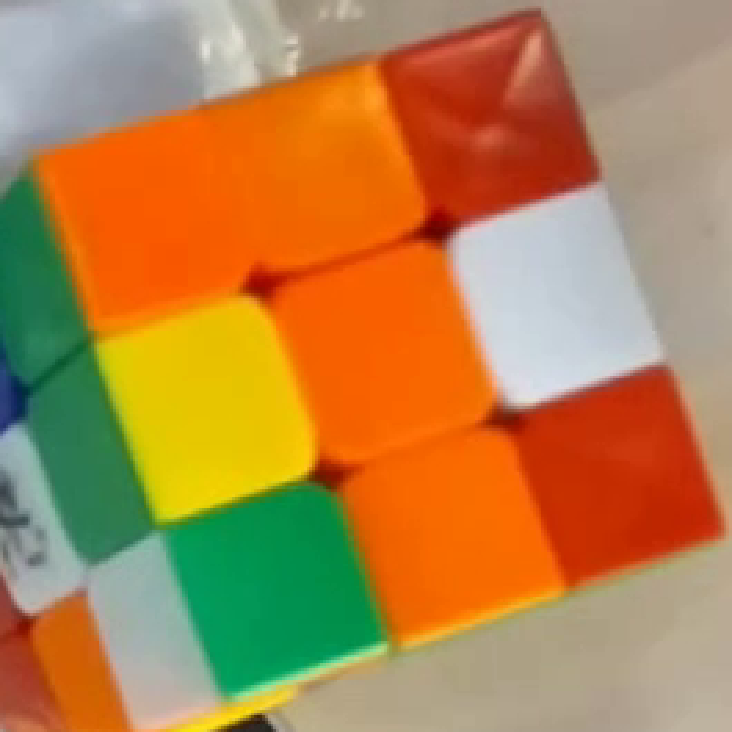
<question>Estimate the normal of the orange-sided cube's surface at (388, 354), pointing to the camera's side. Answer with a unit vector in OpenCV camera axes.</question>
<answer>[0.43, -0.30, -0.85]</answer>
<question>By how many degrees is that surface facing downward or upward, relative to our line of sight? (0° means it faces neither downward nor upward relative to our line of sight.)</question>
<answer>up by 20°</answer>
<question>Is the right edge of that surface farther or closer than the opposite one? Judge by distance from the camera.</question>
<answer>farther</answer>
